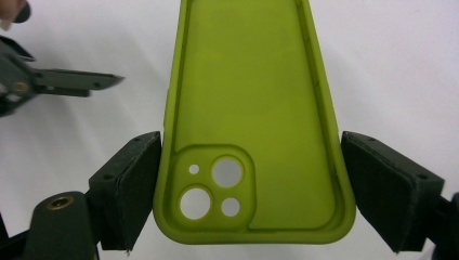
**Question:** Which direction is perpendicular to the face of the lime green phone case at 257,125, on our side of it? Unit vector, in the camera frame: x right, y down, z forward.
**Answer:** (0.02, -0.42, -0.91)

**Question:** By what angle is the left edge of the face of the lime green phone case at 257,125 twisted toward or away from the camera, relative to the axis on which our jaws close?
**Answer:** Toward by 1 degree

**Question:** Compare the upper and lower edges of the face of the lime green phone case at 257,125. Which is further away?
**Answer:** Upper

